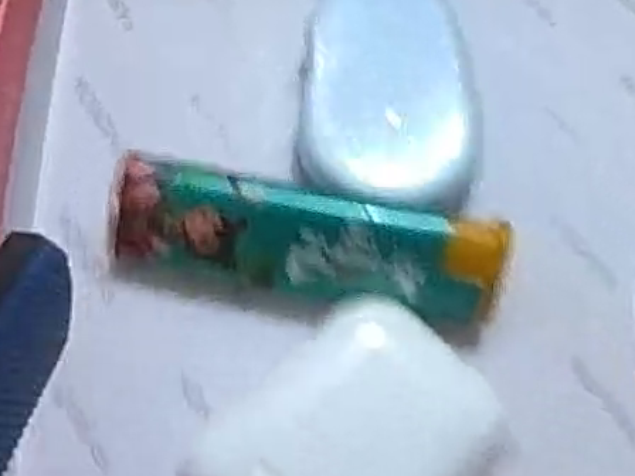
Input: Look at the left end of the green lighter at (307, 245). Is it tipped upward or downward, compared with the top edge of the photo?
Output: Upward
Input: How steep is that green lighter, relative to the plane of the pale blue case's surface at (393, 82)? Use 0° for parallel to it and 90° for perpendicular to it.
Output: 1 degree
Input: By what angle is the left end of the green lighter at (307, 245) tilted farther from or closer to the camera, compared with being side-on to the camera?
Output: Farther from the camera by 3 degrees
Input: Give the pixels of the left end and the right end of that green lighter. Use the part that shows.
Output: (114, 197) and (502, 284)
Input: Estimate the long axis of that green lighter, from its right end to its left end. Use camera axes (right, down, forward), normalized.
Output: x=-0.97, y=-0.22, z=0.04
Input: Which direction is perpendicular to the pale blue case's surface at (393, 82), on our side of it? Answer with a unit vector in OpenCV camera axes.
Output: x=0.06, y=-0.38, z=-0.92
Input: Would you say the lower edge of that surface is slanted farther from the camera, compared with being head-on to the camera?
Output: No
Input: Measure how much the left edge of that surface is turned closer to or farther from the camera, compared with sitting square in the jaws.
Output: Closer to the camera by 5 degrees
